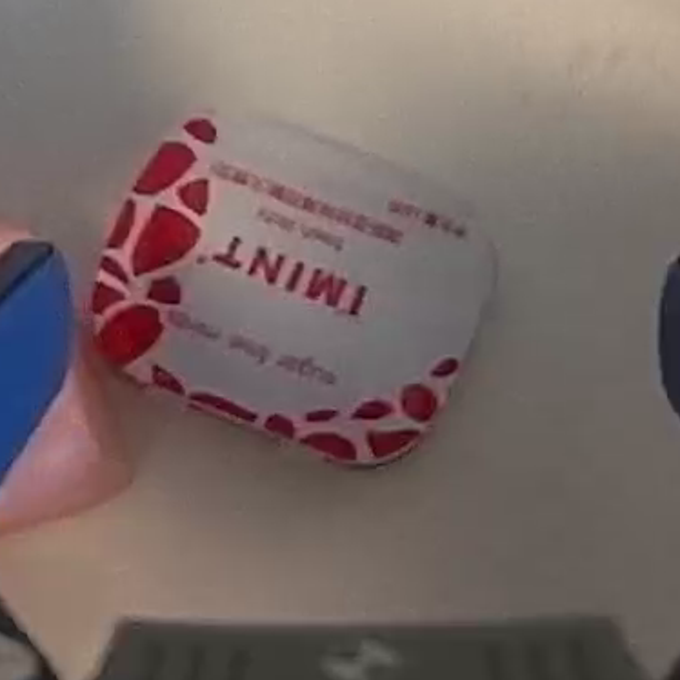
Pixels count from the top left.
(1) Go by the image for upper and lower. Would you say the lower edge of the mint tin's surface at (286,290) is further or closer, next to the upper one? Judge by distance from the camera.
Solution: Closer
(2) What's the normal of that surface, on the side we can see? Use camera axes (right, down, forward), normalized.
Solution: (0.07, -0.21, -0.97)
